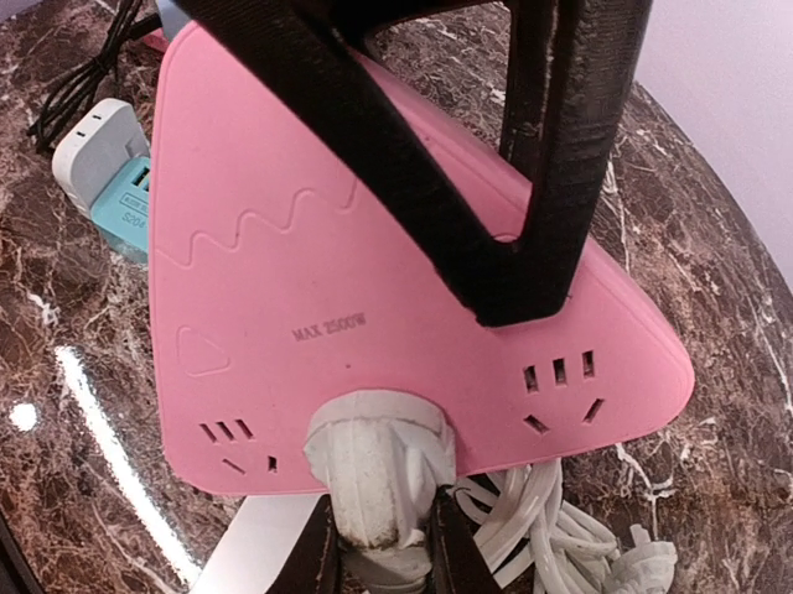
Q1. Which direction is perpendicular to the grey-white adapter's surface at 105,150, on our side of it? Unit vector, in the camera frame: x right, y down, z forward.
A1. [0.92, 0.39, 0.00]

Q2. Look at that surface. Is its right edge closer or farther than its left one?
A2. farther

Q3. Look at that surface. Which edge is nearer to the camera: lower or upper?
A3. the upper edge

